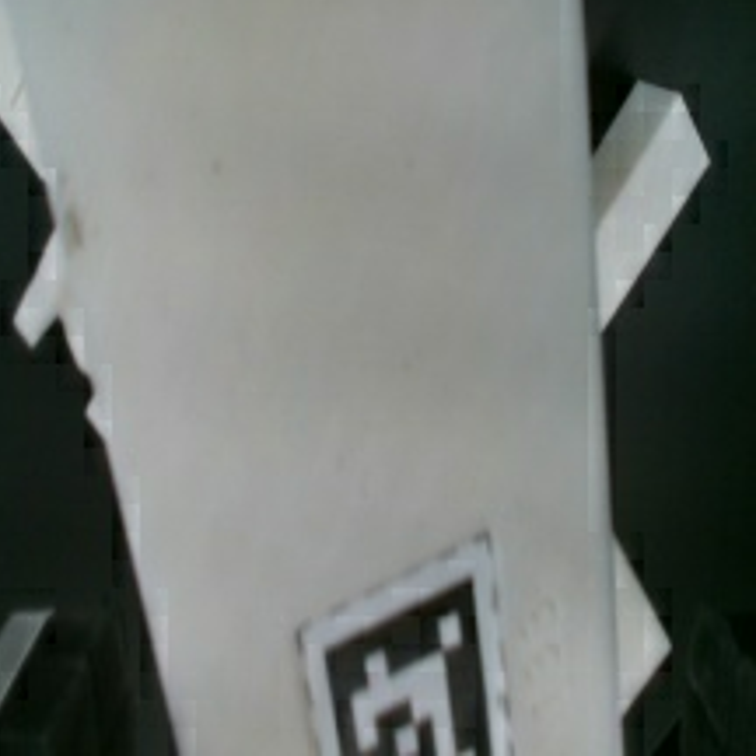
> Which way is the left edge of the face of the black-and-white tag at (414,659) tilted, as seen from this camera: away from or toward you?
toward
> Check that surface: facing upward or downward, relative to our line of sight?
down
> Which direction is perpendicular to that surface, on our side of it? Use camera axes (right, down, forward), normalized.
[0.13, 0.32, -0.94]
